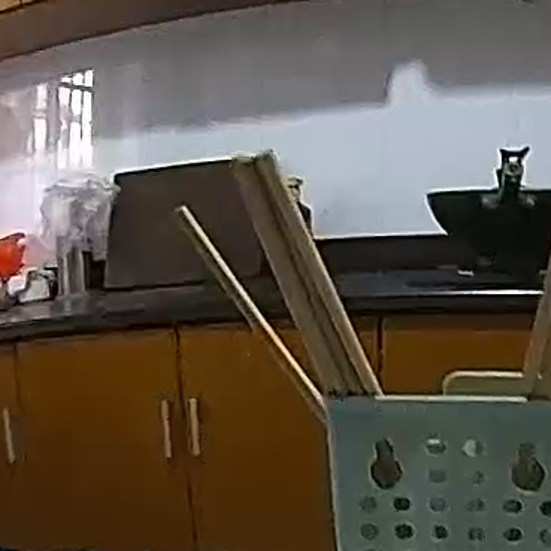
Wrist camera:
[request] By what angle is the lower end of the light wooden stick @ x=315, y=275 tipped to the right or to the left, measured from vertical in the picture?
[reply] right by 23°
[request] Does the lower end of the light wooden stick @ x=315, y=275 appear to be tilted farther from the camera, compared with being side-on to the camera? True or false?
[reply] true
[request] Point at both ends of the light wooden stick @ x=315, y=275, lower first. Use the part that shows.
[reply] x=369, y=398 and x=263, y=152
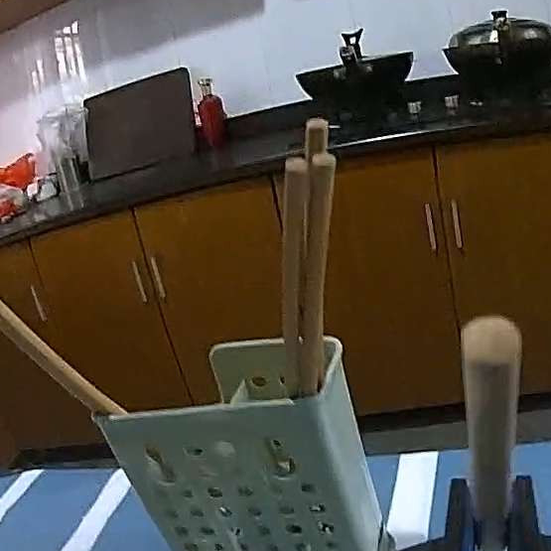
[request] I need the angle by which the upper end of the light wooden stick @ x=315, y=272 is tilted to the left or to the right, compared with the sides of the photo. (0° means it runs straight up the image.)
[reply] right by 3°
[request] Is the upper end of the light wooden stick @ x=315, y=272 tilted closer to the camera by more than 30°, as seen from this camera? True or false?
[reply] true
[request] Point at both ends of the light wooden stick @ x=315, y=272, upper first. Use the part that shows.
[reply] x=324, y=151 and x=310, y=394
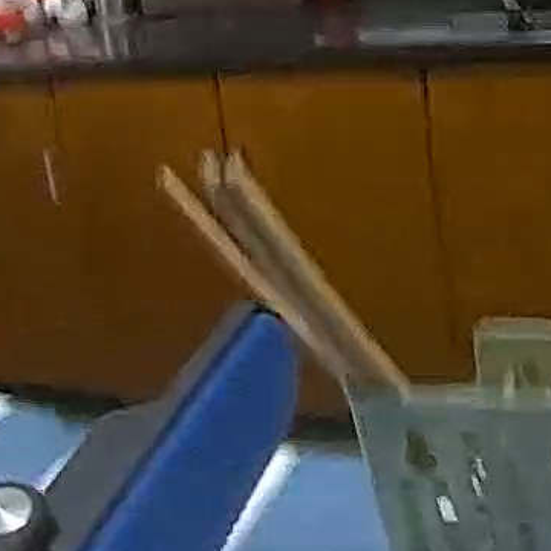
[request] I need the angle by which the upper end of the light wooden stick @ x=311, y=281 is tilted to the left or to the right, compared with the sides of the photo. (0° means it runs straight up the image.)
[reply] left by 37°
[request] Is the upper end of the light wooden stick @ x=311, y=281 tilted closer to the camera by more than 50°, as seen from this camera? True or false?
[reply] false
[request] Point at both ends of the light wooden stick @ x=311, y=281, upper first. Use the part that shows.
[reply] x=224, y=159 and x=404, y=398
